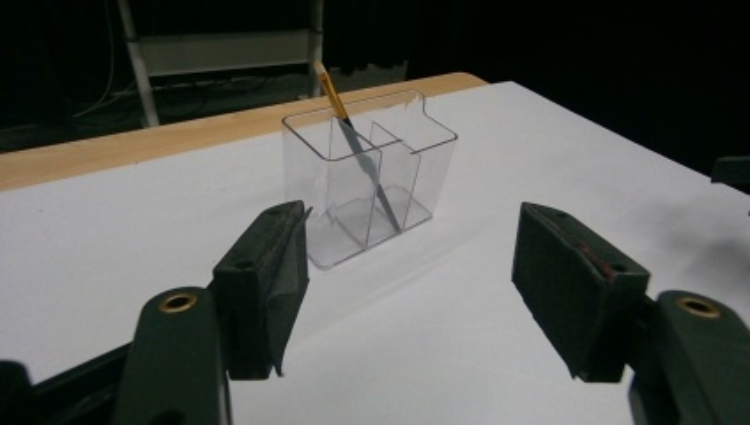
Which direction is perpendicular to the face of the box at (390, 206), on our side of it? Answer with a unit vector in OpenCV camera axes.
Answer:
x=0.61, y=0.58, z=-0.54
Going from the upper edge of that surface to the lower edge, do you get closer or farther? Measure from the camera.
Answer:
farther
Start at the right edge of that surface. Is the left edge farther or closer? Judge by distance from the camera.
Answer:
closer
